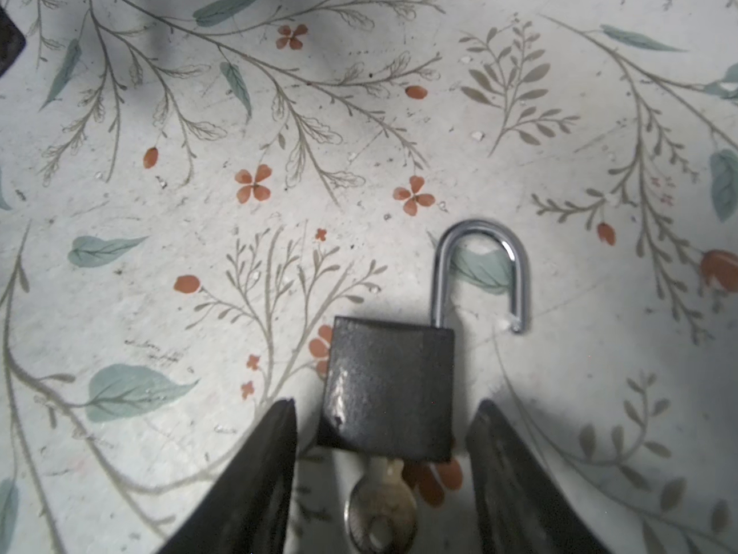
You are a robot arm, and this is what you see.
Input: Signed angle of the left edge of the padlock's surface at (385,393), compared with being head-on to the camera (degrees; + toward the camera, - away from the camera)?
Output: -3
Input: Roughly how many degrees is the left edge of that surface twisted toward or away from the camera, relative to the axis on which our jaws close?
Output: Away by 4 degrees
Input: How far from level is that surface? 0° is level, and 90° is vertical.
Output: 4 degrees
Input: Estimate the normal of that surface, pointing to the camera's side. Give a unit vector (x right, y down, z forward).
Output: x=-0.09, y=-0.19, z=-0.98
